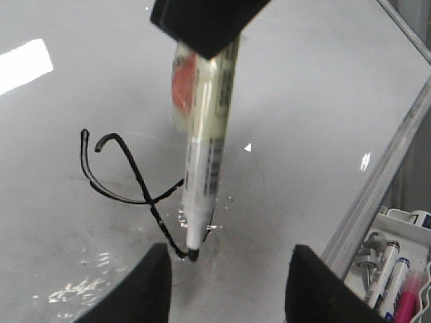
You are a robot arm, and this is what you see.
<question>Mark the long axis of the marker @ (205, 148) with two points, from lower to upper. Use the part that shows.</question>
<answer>(191, 260) and (218, 35)</answer>
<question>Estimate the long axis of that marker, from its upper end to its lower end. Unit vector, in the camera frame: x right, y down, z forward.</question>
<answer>[-0.12, 0.94, 0.31]</answer>
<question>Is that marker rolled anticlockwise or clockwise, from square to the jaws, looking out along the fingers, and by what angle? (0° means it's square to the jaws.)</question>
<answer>clockwise by 5 degrees</answer>
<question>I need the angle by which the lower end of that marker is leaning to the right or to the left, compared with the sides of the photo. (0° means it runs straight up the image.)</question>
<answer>to the left by 7 degrees</answer>
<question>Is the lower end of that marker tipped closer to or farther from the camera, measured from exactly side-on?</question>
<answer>farther from the camera</answer>
